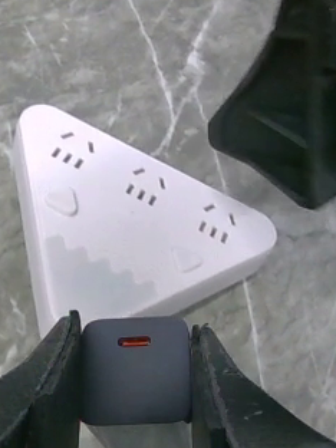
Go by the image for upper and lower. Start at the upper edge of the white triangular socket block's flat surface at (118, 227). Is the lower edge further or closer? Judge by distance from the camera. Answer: closer
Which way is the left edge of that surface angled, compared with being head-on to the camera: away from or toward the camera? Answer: toward the camera
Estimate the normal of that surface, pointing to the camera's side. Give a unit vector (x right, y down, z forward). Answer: x=0.31, y=-0.57, z=-0.76
